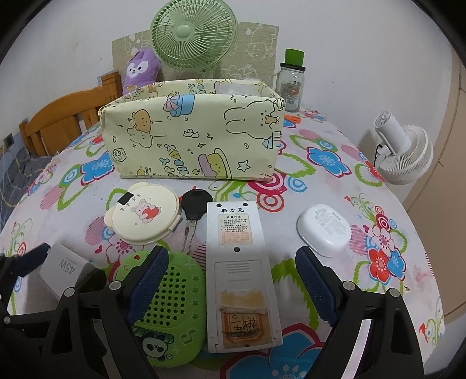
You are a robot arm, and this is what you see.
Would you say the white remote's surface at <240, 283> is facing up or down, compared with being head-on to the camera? Up.
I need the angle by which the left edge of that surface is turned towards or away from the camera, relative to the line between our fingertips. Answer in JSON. {"direction": "towards", "degrees": 1}
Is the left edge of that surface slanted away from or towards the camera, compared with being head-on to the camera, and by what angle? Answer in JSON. {"direction": "towards", "degrees": 3}
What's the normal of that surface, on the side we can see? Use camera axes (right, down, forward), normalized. (0.02, -0.75, -0.66)
